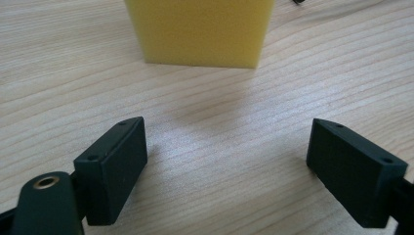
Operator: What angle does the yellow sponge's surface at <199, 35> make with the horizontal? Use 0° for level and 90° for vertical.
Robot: 88°
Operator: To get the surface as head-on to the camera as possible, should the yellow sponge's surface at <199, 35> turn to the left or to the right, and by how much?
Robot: Turn it right by 7°
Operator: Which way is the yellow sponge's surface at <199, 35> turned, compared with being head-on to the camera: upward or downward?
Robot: Down
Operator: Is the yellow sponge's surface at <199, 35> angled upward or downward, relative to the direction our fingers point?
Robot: Down
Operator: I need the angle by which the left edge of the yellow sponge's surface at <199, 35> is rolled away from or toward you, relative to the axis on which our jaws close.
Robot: Away by 4°
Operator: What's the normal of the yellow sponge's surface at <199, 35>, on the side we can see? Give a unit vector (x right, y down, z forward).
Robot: (-0.07, 0.87, -0.49)
